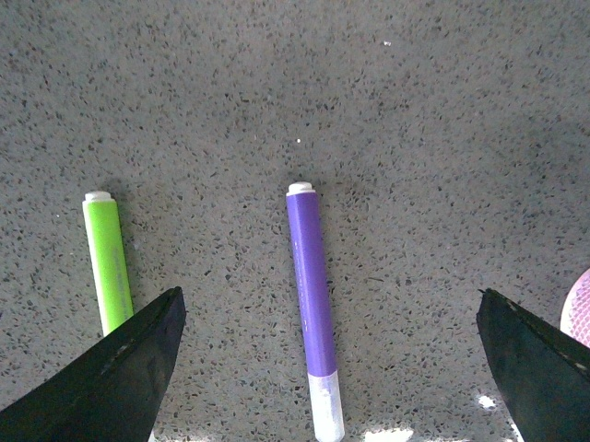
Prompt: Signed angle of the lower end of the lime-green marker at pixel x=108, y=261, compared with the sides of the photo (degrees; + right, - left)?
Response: 8

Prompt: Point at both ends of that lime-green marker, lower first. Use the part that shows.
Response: x=118, y=332 and x=99, y=191

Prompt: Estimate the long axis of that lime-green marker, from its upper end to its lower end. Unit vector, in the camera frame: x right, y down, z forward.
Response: x=0.13, y=0.99, z=-0.02

